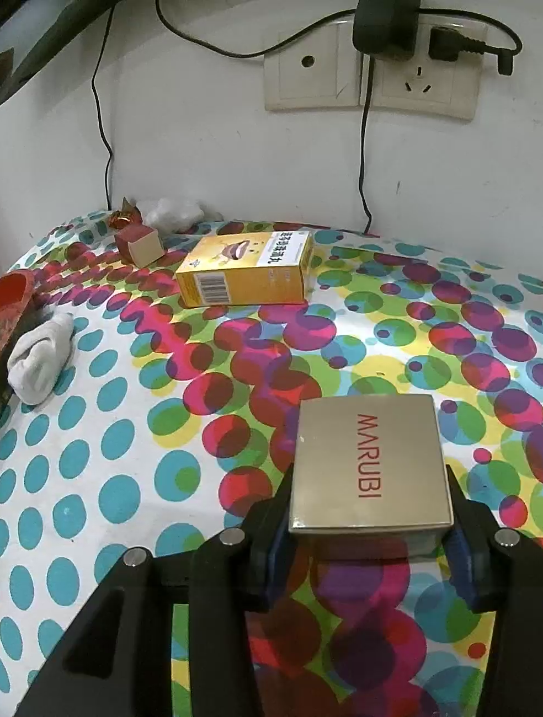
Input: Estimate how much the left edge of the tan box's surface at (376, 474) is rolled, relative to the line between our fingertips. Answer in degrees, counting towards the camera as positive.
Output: -3
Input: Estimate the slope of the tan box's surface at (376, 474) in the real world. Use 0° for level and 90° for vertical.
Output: 5 deg
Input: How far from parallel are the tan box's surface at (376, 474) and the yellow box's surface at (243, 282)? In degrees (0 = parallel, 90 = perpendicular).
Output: 89 deg
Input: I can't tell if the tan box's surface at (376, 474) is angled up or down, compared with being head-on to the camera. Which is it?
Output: Up
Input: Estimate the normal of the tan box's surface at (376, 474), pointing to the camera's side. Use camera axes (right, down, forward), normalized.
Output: x=-0.25, y=-0.68, z=-0.68
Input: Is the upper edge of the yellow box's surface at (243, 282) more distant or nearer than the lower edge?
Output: Nearer
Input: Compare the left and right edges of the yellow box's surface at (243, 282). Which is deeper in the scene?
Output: Left
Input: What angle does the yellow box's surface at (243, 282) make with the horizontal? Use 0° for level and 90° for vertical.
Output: 90 deg
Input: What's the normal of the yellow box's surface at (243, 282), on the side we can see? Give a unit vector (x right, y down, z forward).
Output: x=-0.19, y=0.72, z=-0.67
